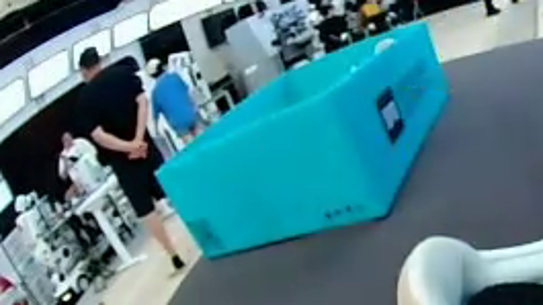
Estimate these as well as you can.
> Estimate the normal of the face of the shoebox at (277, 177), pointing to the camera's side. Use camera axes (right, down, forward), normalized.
x=-0.47, y=0.48, z=-0.74
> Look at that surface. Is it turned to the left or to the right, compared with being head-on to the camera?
left
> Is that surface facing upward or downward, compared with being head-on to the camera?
down
